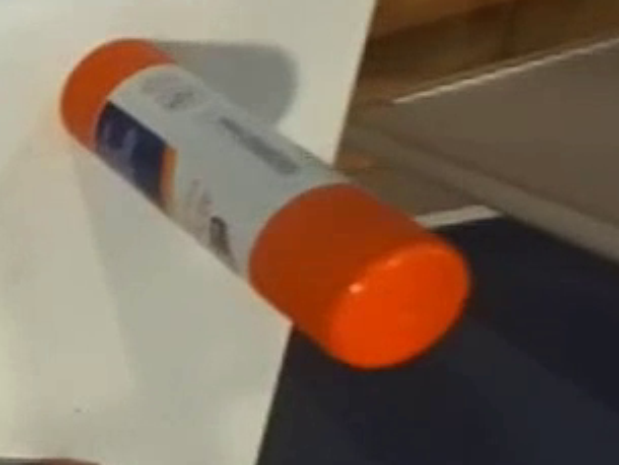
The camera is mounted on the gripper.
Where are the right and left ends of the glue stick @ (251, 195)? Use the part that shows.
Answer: (435, 343) and (82, 59)
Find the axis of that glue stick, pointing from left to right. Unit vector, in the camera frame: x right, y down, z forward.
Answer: [0.55, 0.50, -0.67]
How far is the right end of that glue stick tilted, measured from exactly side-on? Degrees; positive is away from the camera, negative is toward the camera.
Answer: -45
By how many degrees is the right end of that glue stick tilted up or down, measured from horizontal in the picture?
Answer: Down by 39 degrees
